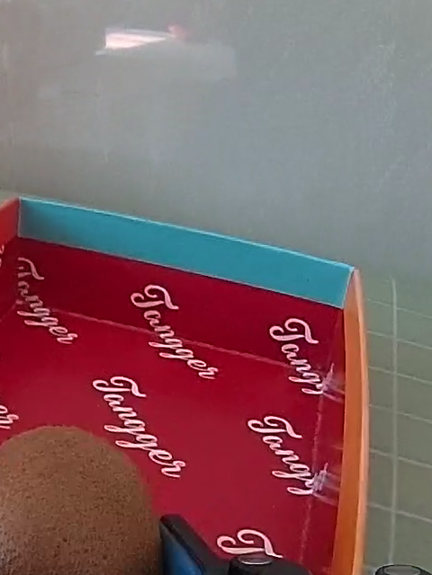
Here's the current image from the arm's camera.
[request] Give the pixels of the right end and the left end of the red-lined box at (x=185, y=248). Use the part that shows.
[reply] (x=349, y=289) and (x=18, y=214)
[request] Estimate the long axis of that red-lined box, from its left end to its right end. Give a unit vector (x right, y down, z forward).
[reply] (0.97, 0.23, -0.09)
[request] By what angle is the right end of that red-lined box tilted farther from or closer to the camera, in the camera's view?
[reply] 9 degrees closer to the camera
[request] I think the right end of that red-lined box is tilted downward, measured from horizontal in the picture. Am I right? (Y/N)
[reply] Y
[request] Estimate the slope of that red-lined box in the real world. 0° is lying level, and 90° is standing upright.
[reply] 0 degrees
